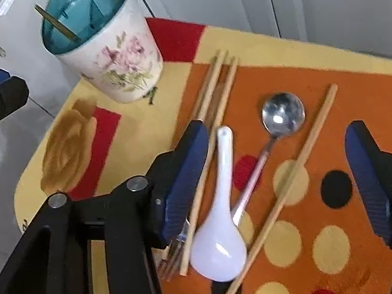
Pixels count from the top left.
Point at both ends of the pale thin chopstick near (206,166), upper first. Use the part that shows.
(235,56) and (181,275)
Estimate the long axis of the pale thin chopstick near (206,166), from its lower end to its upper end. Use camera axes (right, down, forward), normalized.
x=0.27, y=-0.93, z=0.27
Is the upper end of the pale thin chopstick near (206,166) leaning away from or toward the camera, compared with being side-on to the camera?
away
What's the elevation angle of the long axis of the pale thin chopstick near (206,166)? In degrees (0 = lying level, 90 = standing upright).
0°
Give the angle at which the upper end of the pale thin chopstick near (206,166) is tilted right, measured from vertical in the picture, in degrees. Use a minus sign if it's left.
14
